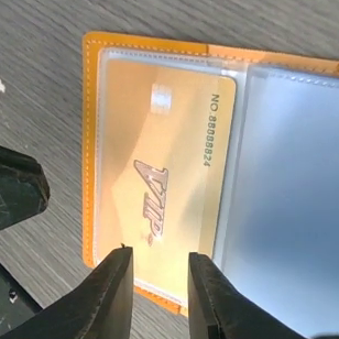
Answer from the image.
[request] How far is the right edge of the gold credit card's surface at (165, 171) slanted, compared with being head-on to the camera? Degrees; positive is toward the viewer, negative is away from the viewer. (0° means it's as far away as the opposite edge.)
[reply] 37
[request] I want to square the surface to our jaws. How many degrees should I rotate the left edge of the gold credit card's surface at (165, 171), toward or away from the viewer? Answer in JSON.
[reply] {"turn": "toward", "degrees": 37}
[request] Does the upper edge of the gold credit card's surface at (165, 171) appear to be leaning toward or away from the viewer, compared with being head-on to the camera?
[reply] Toward
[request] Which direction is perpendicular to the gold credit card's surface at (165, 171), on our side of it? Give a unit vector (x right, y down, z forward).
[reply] x=-0.59, y=0.19, z=-0.78
